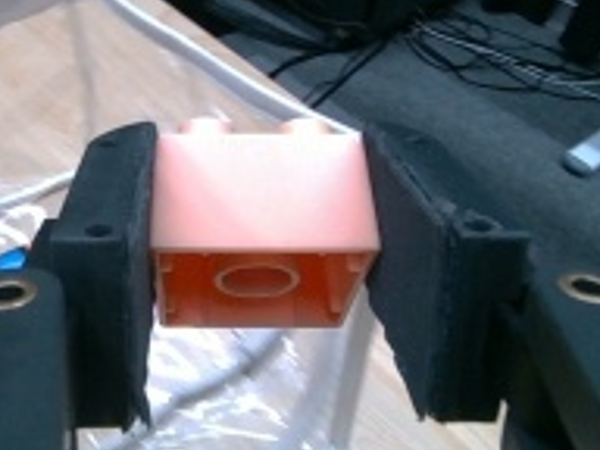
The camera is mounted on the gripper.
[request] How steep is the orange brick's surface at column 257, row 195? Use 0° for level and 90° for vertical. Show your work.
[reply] Normal (right, down, forward): [0.12, -0.44, -0.89]
Up: [0.22, -0.68, -0.70]
Result: 19 deg
